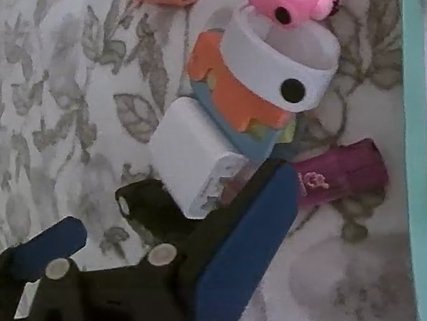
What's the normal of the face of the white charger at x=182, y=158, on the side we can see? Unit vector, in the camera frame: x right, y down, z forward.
x=-0.63, y=-0.08, z=-0.77
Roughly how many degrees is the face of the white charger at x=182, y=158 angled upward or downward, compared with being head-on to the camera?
Up by 7 degrees
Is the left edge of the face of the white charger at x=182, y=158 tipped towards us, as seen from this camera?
No
